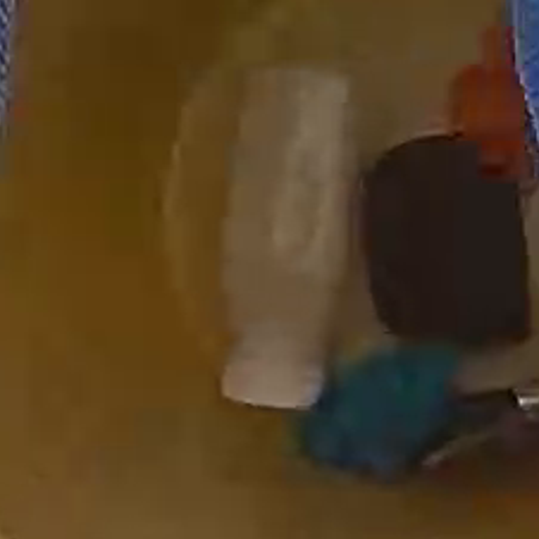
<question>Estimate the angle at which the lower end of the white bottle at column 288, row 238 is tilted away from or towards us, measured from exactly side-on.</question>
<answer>Away from us by 6°.</answer>
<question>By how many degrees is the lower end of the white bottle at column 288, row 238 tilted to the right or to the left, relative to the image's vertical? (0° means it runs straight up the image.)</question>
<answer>To the left by 7°.</answer>
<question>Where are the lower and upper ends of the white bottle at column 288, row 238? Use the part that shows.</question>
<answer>column 267, row 411 and column 307, row 63</answer>
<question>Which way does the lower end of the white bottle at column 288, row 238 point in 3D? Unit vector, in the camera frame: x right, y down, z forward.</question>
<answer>x=-0.11, y=0.99, z=0.12</answer>
